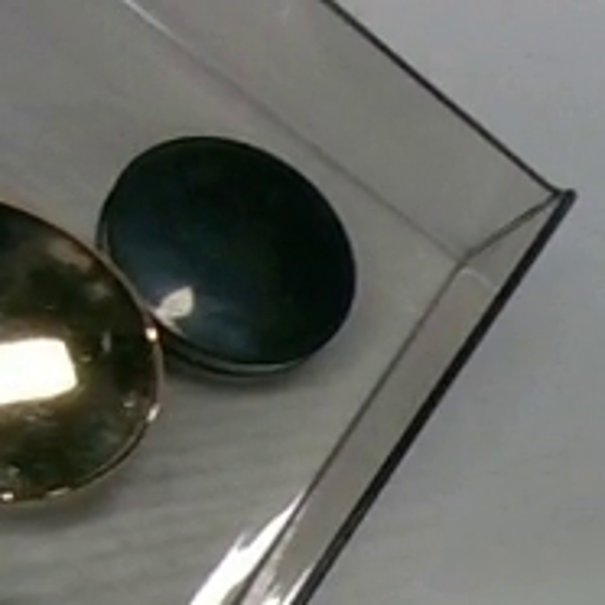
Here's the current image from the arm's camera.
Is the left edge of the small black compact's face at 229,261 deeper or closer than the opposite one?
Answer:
closer
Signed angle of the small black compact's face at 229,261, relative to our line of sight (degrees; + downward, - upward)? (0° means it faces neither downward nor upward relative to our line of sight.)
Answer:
-13
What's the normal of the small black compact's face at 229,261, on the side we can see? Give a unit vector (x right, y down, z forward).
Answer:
[0.19, -0.20, -0.96]
